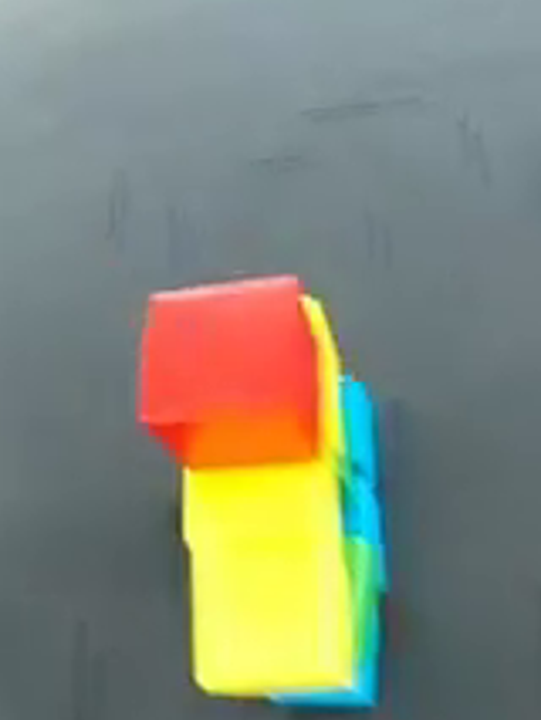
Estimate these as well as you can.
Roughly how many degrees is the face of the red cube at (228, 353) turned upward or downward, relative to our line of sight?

up by 30°

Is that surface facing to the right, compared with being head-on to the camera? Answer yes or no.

no

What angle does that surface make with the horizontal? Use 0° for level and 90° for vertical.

3°

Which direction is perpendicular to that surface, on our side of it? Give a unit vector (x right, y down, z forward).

(-0.18, -0.48, -0.86)

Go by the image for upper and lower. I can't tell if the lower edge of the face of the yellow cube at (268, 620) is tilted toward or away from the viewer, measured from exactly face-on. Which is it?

toward

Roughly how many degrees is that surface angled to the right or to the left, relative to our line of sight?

left by 13°

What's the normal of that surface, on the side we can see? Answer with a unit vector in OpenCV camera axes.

(-0.21, -0.50, -0.84)

